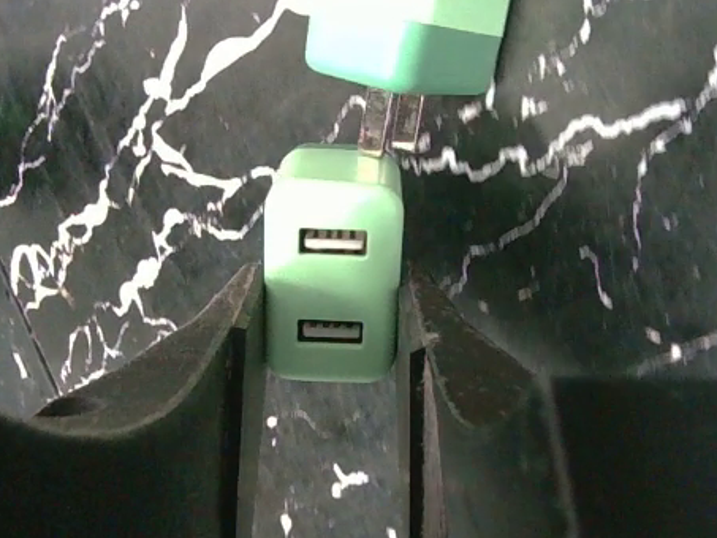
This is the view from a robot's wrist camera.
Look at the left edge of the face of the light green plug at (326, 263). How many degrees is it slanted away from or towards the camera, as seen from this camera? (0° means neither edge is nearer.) 7 deg away
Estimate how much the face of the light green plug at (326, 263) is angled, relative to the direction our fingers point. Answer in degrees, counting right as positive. -6
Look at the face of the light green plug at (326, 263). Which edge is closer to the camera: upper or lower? upper
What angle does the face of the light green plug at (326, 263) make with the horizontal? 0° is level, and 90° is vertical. 31 deg
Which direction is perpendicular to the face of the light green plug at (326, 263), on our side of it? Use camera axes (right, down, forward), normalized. (-0.08, 0.23, -0.97)
